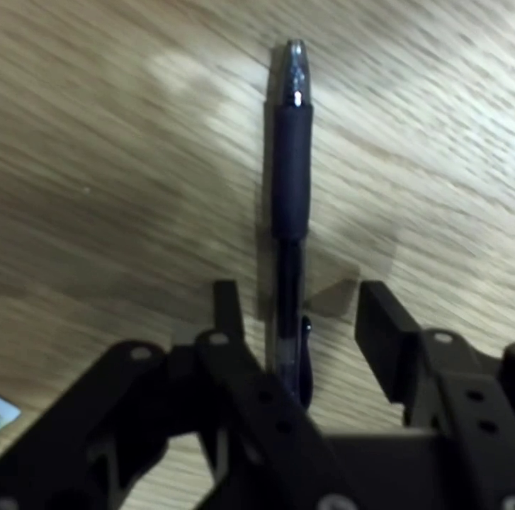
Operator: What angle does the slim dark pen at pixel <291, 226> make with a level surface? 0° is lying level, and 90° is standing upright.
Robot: 0°
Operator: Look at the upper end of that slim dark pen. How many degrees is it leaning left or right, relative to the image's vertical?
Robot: Right by 1°
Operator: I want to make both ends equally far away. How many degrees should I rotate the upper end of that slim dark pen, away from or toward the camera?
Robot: Turn it away from the camera by 29°
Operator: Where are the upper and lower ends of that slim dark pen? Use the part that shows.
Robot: <294, 40> and <287, 404>
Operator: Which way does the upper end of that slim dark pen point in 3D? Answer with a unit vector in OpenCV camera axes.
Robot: x=-0.01, y=-0.88, z=-0.48
